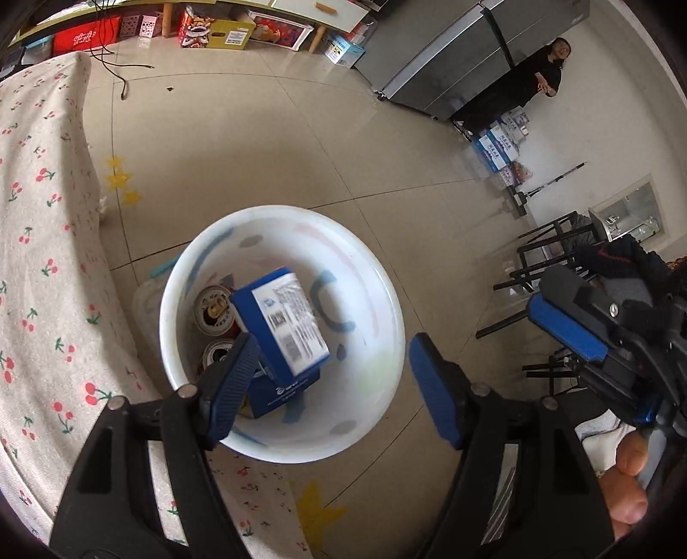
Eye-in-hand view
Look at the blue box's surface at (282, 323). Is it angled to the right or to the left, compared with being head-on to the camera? Right
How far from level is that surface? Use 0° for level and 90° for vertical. 6 deg
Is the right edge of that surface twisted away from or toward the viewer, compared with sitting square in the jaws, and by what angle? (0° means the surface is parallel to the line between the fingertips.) Away by 31 deg
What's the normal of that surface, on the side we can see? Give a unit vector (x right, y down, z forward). (0.57, -0.22, -0.79)
